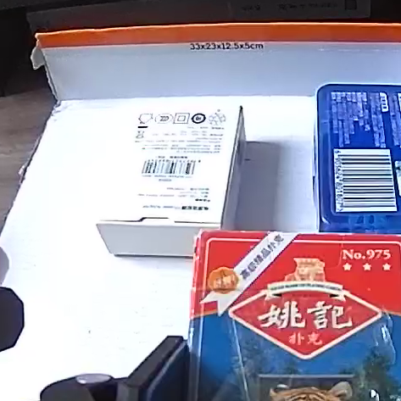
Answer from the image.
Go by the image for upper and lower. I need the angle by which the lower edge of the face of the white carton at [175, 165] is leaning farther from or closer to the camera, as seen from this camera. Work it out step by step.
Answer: Normal (right, down, forward): x=-0.16, y=-0.63, z=-0.76
Result: 43° closer
